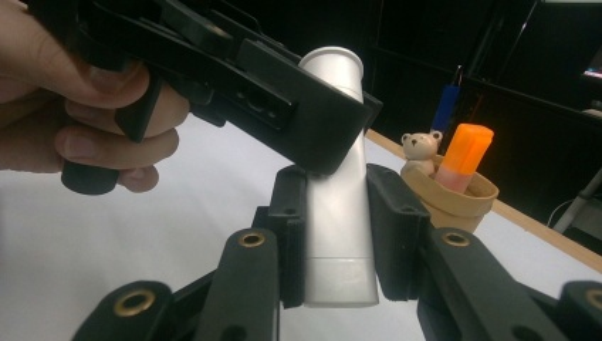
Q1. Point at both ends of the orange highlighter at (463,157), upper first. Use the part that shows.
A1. (478,125) and (448,188)

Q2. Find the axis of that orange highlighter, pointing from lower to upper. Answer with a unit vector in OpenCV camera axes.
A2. x=0.16, y=-0.86, z=-0.49

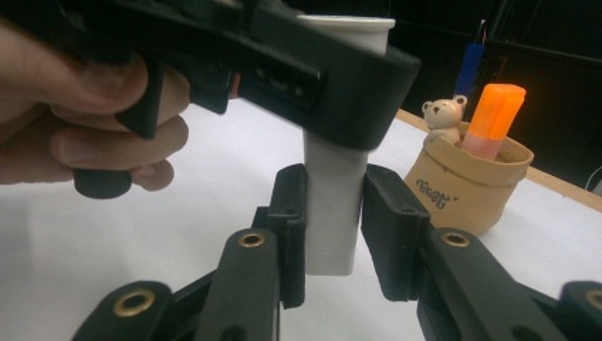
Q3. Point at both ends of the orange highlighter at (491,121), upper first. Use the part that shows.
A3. (507,83) and (477,156)

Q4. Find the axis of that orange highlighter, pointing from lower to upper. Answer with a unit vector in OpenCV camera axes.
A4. x=0.06, y=-0.84, z=-0.55

